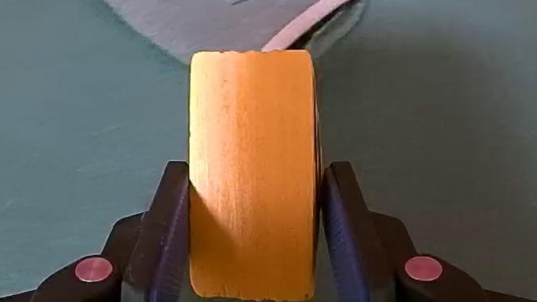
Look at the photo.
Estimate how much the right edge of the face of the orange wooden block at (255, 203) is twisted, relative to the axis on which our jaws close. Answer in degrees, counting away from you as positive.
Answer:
-7
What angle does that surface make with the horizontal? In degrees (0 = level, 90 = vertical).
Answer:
37 degrees
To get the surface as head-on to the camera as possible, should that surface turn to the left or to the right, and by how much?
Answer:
Turn it 7 degrees right
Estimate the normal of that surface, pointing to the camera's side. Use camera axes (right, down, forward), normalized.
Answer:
[-0.09, 0.03, -1.00]
